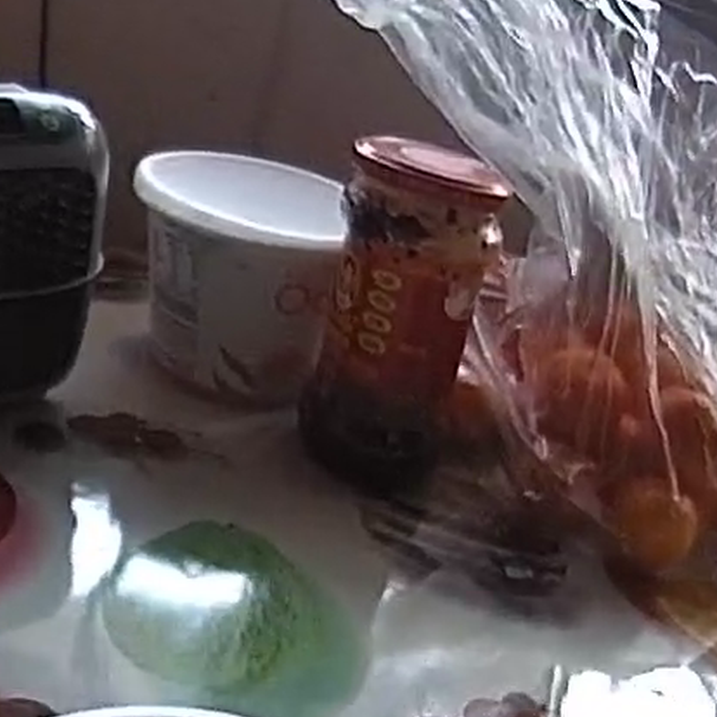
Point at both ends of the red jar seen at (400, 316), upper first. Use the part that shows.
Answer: (443, 145) and (348, 486)
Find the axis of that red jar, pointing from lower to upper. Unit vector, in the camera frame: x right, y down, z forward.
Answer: [0.27, -0.88, -0.39]
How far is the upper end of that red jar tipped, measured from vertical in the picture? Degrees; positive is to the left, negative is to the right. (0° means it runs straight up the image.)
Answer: -15
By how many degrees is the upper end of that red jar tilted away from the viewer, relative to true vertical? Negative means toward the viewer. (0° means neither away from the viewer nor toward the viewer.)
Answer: 1
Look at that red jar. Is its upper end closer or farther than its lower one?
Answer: closer
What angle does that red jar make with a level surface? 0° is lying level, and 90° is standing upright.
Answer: 88 deg
